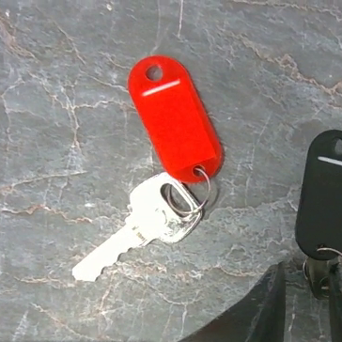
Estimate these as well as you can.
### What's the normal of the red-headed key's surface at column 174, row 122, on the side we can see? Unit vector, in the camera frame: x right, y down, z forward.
x=-0.23, y=-0.11, z=-0.97

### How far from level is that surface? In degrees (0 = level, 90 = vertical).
2°

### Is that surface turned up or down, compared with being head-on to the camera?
up

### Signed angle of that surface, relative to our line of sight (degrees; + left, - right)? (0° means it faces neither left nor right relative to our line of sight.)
13

